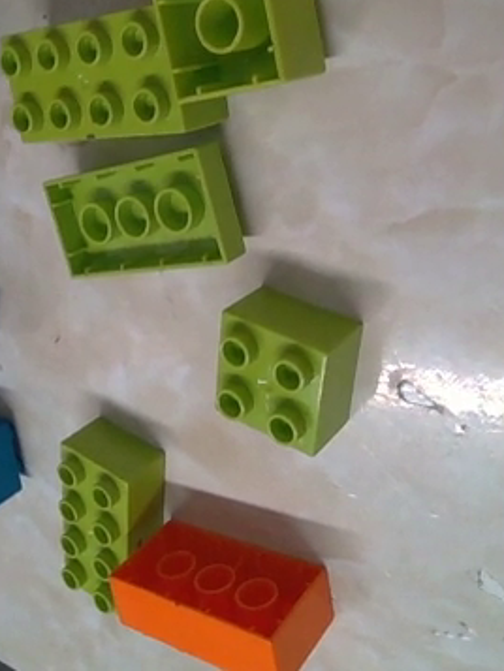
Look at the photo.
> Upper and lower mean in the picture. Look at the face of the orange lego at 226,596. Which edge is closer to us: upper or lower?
Lower.
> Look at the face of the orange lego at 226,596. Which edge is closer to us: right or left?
Right.
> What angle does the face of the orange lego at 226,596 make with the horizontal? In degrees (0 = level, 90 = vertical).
89 degrees.
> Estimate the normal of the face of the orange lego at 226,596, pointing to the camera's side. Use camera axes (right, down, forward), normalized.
(-0.17, -0.91, -0.38)
